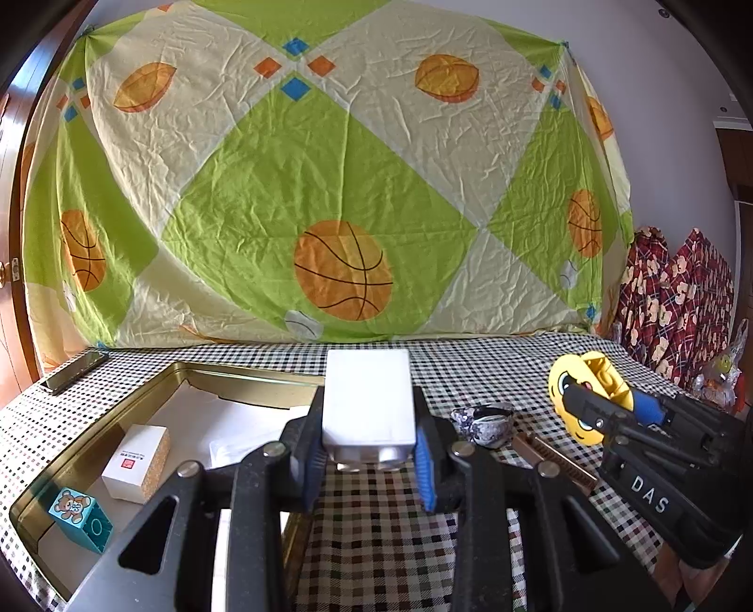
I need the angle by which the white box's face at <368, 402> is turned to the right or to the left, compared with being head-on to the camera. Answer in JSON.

{"direction": "right", "degrees": 1}

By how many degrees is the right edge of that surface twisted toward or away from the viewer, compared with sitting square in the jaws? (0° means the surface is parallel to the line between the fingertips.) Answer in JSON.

{"direction": "none", "degrees": 0}

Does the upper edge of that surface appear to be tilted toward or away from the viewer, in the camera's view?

away

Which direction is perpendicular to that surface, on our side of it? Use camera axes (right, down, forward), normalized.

x=0.04, y=-0.66, z=-0.75

